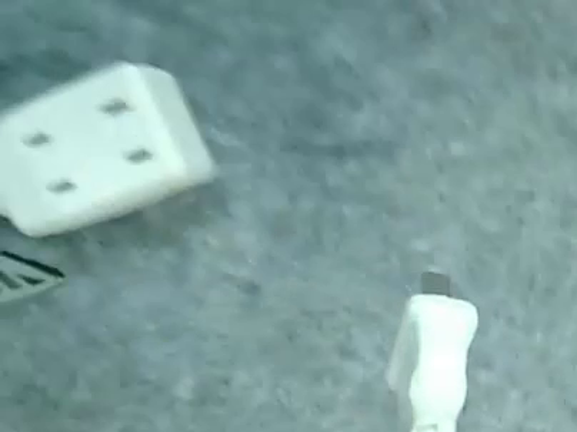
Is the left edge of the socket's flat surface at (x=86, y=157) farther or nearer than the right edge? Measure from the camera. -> Farther.
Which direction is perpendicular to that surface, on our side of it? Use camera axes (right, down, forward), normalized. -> [-0.29, 0.08, -0.95]
